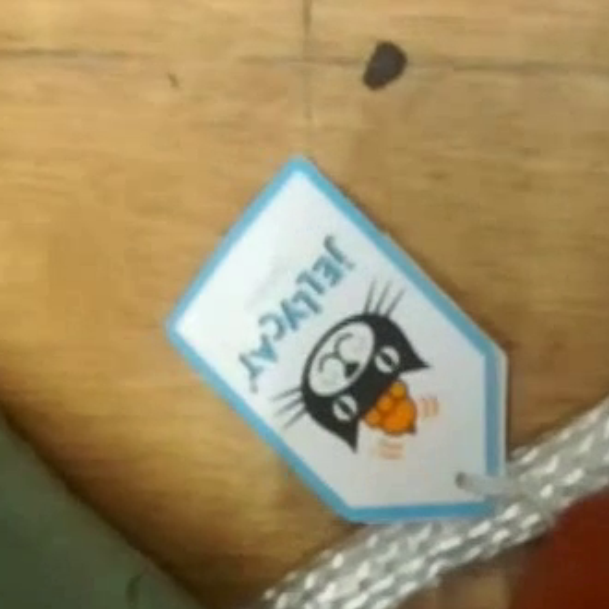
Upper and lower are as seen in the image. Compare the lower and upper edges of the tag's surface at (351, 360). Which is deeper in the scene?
Lower
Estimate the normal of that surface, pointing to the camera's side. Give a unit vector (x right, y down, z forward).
(-0.23, 0.12, -0.97)
